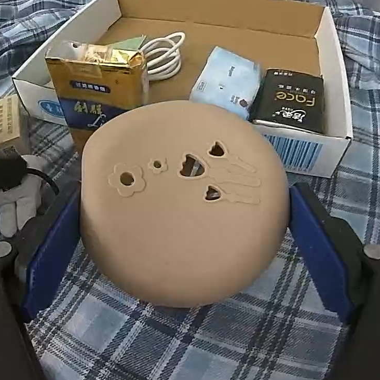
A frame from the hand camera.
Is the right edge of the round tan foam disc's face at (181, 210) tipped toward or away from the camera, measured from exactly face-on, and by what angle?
Toward the camera by 1°.
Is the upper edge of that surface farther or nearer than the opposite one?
Farther.
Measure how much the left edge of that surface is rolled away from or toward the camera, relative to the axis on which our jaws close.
Away from the camera by 1°.
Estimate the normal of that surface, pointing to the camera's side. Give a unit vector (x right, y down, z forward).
x=0.01, y=-0.36, z=-0.93
